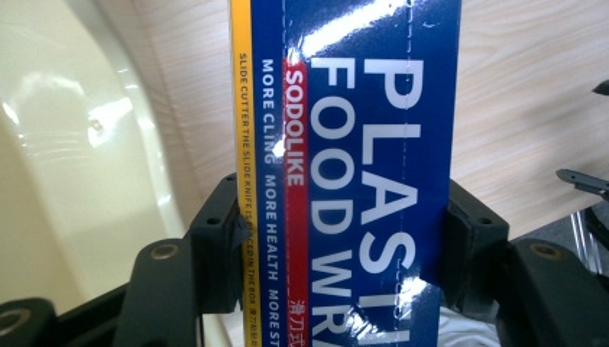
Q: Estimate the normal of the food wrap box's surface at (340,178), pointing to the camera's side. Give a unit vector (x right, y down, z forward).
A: [0.08, 0.16, -0.98]
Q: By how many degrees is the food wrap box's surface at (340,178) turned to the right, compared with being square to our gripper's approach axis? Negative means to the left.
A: 4
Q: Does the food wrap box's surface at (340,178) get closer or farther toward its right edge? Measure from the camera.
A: Farther.
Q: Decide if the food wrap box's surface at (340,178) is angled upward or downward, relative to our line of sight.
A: Down.
